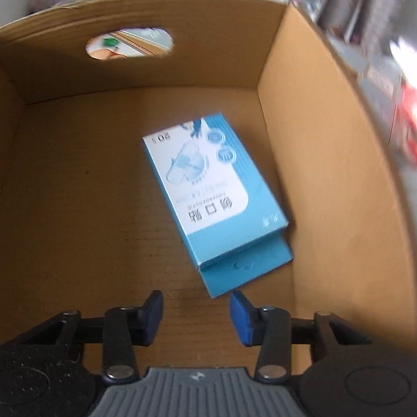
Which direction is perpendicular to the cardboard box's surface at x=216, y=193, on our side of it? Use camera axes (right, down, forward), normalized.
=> x=0.05, y=-0.34, z=-0.94
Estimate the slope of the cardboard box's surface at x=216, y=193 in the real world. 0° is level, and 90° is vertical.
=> 4 degrees
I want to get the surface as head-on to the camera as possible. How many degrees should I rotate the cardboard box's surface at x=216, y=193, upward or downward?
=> turn it 23 degrees down
